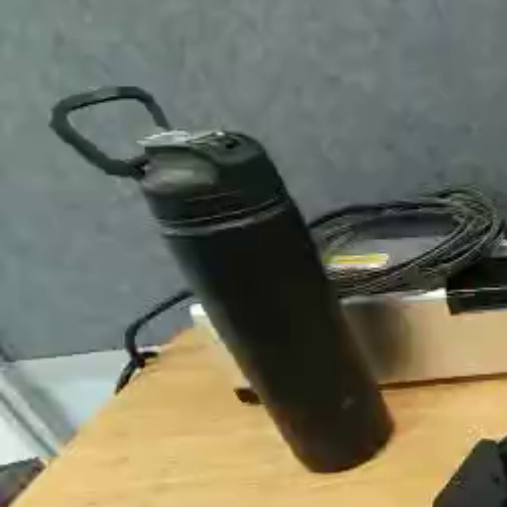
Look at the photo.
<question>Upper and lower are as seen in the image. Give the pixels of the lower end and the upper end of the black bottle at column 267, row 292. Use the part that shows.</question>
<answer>column 357, row 463 and column 163, row 79</answer>
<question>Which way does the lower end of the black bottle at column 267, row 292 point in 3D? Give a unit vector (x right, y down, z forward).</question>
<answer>(0.34, 0.91, 0.23)</answer>
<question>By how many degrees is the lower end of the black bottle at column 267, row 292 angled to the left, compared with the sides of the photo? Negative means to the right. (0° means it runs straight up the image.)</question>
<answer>-27</answer>
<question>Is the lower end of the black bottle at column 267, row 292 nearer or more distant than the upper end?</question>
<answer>more distant</answer>
